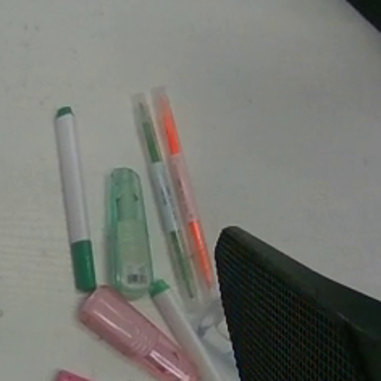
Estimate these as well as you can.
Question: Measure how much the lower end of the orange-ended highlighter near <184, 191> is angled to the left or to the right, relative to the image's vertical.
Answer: 14 degrees right

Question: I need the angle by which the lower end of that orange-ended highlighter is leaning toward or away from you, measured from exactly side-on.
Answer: 13 degrees toward

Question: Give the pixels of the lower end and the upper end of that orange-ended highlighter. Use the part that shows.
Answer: <210, 298> and <158, 87>

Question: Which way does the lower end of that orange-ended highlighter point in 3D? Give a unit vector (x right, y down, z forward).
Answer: [0.23, 0.95, -0.21]

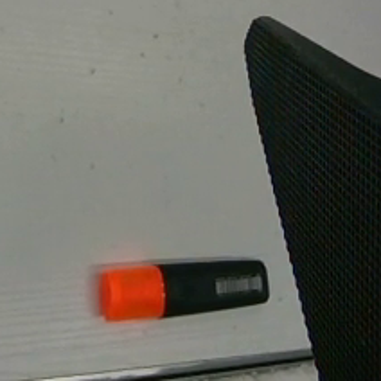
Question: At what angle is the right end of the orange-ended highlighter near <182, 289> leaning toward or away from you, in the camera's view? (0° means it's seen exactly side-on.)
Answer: 31 degrees away

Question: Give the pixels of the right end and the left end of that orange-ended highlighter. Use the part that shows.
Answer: <267, 282> and <99, 295>

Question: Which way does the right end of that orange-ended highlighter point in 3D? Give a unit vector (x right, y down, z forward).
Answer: [0.85, -0.03, 0.53]

